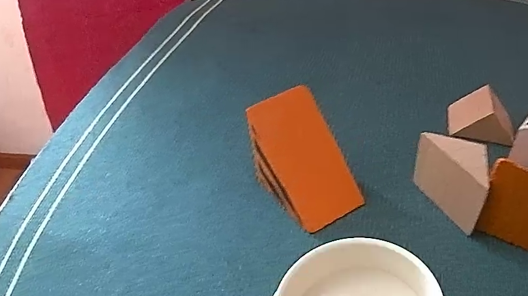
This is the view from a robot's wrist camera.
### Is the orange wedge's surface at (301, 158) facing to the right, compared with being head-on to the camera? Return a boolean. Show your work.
Normal (right, down, forward): [0.17, -0.16, -0.97]
Result: true

